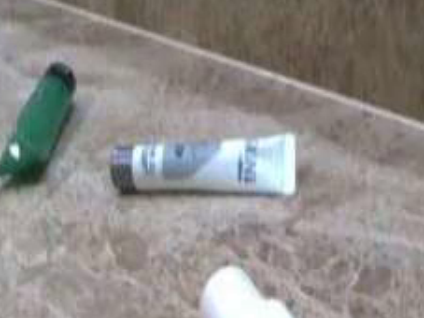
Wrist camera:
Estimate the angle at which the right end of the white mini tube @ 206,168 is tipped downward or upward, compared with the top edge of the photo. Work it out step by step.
Ends: right 296,167; left 111,170
Result: up by 1 degree

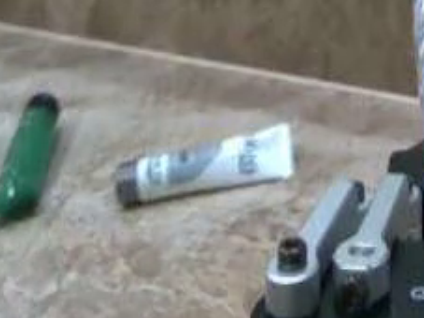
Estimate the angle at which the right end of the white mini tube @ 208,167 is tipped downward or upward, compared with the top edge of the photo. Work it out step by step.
Ends: right 292,152; left 115,184
Result: up by 10 degrees

